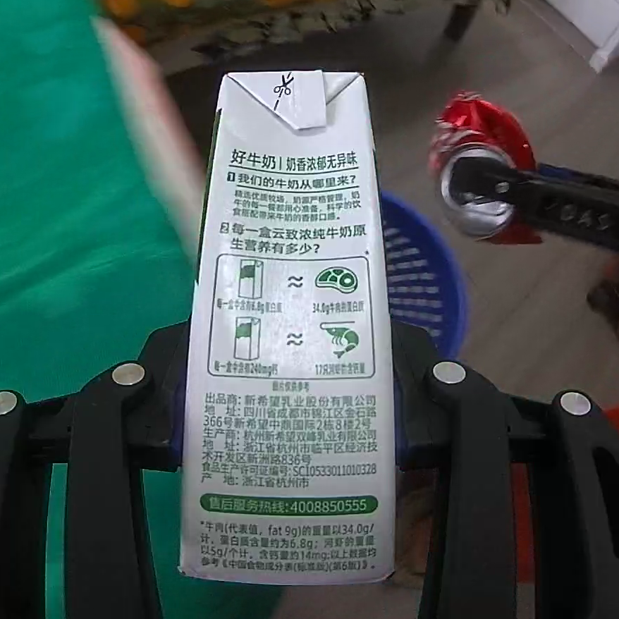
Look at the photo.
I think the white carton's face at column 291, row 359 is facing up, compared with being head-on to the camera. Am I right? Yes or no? yes
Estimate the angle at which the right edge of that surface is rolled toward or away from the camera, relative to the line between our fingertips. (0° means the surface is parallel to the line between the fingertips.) 2° toward
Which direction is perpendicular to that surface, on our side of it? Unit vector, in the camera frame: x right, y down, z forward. (0.02, -0.28, -0.96)
